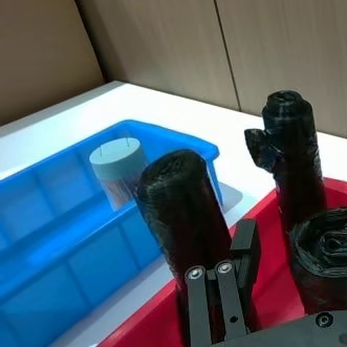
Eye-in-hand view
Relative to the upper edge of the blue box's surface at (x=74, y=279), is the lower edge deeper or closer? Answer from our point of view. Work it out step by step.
Normal (right, down, forward): (0.62, 0.32, -0.72)
Result: Deeper.

